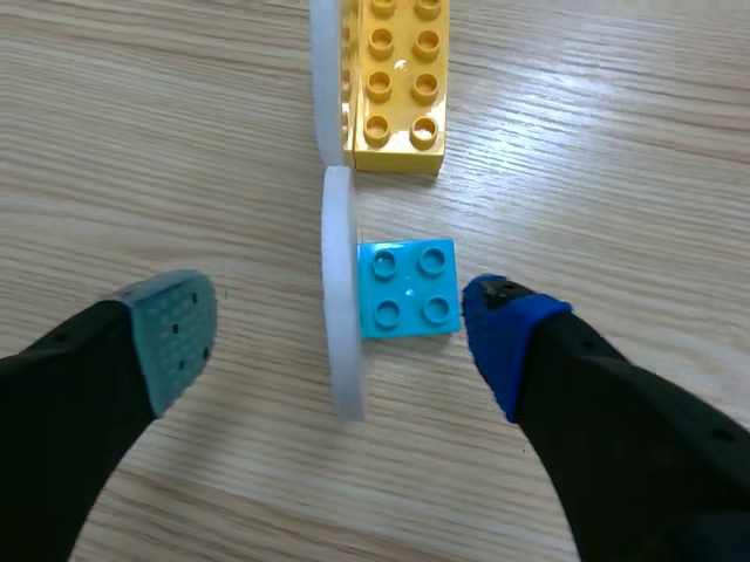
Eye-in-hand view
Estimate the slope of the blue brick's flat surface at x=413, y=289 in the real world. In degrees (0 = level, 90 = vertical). 7 deg
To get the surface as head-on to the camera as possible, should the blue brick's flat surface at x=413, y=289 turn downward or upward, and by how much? turn it 1 deg upward
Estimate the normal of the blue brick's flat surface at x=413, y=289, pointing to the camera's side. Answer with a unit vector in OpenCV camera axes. x=0.01, y=-0.01, z=-1.00
